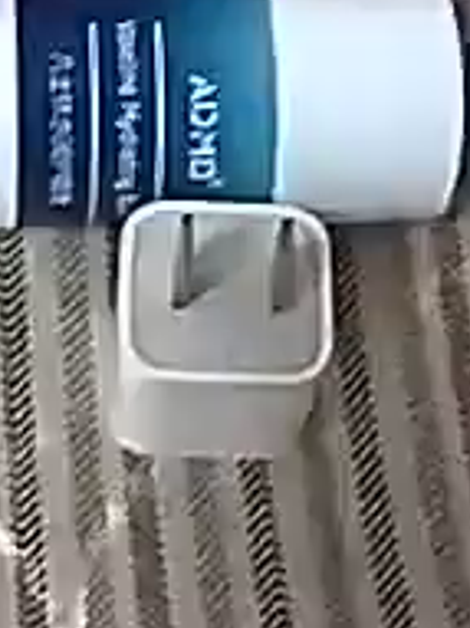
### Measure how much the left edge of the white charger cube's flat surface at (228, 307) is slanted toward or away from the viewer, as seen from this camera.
6 degrees toward the viewer

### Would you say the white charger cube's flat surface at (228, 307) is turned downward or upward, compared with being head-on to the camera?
upward

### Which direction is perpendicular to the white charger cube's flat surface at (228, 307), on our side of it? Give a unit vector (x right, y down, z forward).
[0.09, -0.40, -0.91]

